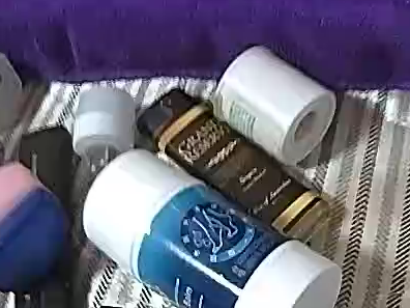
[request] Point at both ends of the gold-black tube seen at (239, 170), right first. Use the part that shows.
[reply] (332, 235) and (147, 104)
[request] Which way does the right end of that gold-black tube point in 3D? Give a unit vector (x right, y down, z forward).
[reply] x=0.69, y=0.49, z=-0.54
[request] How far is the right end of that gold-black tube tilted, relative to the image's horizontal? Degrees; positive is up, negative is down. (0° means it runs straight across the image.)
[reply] -35
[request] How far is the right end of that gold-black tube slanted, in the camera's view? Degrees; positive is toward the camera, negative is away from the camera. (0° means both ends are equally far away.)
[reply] 30
